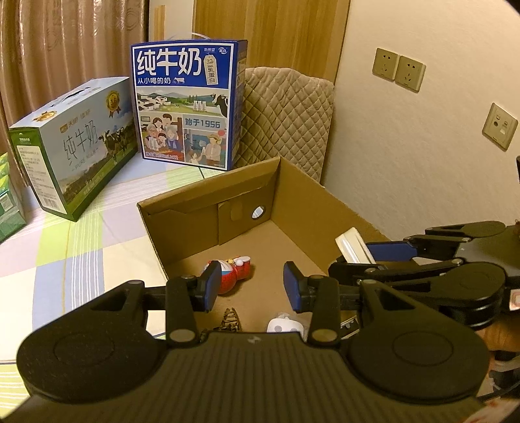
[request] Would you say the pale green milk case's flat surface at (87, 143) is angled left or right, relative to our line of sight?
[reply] Right
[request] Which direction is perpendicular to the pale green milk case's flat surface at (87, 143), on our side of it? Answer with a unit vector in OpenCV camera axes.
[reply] [0.98, 0.17, -0.03]
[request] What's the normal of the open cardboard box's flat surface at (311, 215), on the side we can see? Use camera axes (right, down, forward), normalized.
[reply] [-0.80, 0.36, -0.48]
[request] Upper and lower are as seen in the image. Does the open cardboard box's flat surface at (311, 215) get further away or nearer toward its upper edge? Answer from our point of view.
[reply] Nearer
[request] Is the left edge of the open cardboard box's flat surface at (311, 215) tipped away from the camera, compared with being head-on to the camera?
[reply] Yep
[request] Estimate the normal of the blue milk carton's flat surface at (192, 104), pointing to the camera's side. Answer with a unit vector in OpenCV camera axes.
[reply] [-0.15, 0.66, -0.73]
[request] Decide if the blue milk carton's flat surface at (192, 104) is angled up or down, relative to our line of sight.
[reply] Down
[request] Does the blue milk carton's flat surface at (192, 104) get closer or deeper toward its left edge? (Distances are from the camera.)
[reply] Deeper
